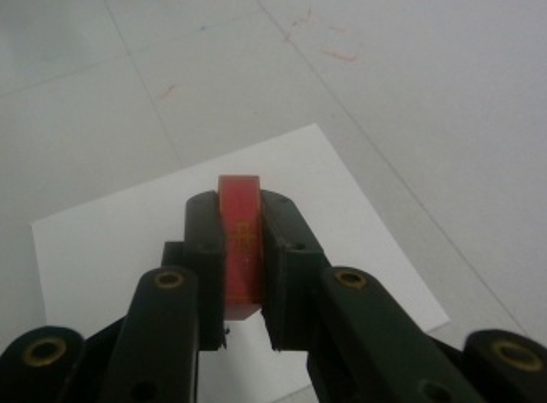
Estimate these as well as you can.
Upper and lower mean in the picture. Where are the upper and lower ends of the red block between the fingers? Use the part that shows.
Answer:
(236, 176) and (247, 319)
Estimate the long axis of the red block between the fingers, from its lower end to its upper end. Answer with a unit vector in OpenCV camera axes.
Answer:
x=-0.11, y=-0.92, z=0.38
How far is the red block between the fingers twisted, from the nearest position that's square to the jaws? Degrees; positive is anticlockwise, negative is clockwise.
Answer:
3
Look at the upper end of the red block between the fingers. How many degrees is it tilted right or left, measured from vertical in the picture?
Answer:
Left by 4 degrees
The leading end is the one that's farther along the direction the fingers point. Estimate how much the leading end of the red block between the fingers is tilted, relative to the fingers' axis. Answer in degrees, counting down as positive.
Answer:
-49
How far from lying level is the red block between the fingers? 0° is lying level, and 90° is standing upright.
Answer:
4 degrees
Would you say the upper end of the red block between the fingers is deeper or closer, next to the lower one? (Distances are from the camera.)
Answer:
Deeper
